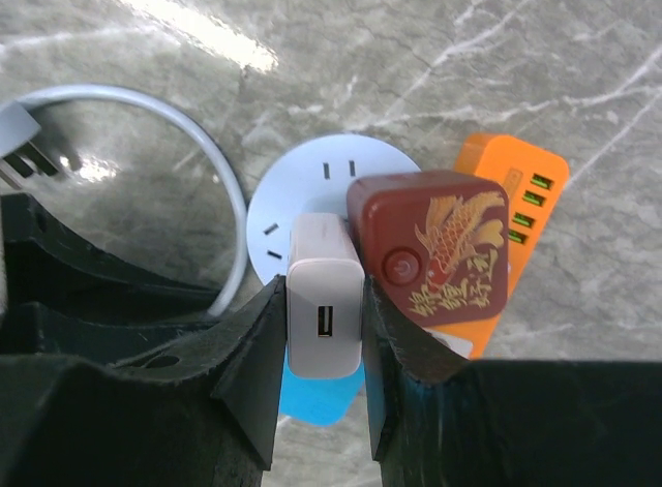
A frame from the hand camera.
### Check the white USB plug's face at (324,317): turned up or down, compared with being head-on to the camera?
Down.

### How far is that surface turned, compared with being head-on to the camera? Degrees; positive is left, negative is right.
-4

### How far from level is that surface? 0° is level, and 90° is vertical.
1 deg.

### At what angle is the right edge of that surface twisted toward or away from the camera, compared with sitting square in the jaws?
6 deg away.

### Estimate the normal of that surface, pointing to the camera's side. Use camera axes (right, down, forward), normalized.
(0.08, 0.26, -0.96)

